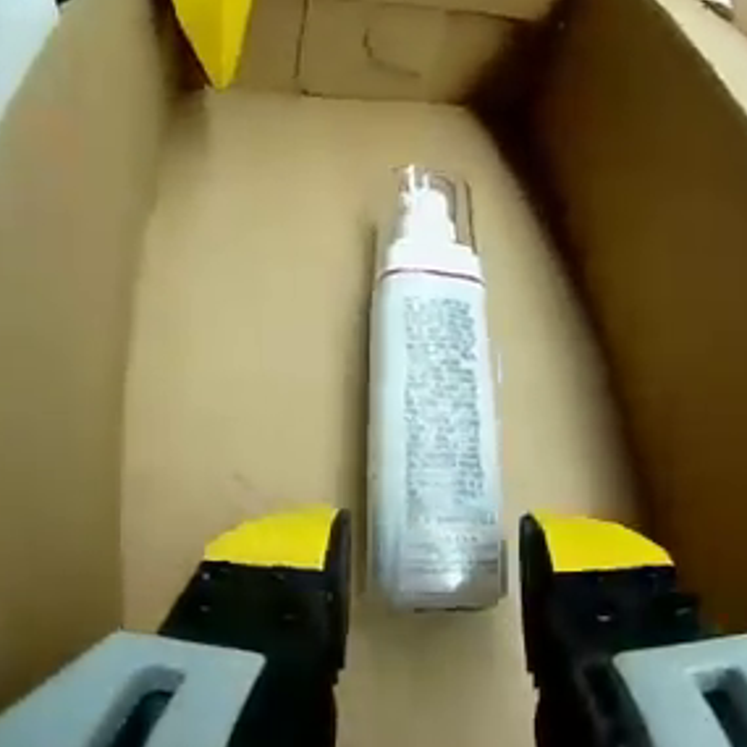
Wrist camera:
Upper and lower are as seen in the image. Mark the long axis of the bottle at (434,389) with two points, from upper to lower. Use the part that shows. (426,168) and (439,608)
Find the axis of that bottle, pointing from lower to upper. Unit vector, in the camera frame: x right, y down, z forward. (0.03, -0.91, 0.41)
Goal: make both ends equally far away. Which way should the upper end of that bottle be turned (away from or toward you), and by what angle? Turn it 27 degrees toward me
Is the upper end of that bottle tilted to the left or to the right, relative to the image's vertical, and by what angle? 2 degrees left
